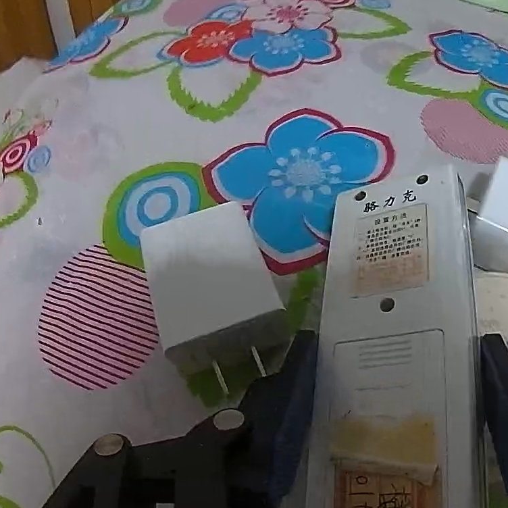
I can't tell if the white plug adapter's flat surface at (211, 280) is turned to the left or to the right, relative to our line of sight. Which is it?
Left.
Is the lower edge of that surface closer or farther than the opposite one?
Closer.
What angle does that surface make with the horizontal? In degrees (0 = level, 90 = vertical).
0°.
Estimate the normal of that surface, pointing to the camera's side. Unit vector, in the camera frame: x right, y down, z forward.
(-0.09, -0.56, -0.82)
